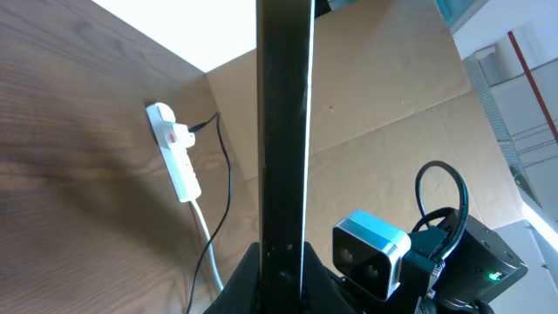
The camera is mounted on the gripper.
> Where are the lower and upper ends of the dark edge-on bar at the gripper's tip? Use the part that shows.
(x=278, y=313) and (x=286, y=0)
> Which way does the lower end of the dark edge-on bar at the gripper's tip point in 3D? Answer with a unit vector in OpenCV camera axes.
(-0.02, 0.96, 0.26)
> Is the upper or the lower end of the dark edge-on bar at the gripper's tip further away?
The lower end.
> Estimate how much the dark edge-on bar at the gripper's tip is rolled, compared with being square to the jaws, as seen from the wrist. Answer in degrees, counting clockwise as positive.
1
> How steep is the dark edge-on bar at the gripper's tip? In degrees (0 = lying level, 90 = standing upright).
24°.
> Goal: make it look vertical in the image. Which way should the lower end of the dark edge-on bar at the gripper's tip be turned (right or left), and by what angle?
Turn it right by 1°.
